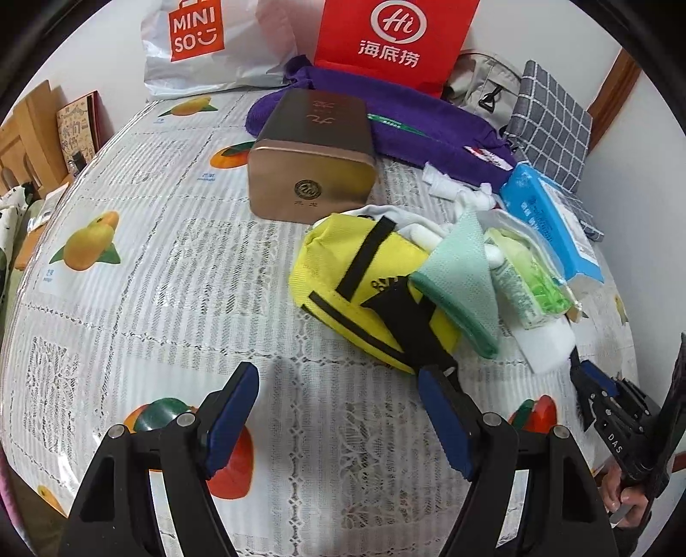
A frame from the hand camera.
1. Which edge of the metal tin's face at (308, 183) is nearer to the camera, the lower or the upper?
upper
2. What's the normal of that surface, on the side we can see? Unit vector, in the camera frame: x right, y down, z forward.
(0.00, 0.83, -0.55)
